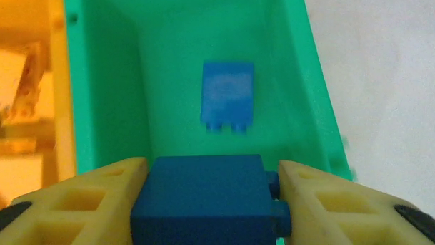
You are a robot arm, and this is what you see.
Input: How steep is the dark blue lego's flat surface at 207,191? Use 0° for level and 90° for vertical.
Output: 69°
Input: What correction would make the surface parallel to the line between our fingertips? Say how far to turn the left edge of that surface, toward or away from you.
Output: turn it toward me by 3°
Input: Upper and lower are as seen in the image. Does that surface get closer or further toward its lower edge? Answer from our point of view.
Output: closer
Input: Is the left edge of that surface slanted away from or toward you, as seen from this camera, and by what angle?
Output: away by 5°
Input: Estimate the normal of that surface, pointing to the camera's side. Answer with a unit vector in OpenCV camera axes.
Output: x=-0.04, y=-0.93, z=-0.35
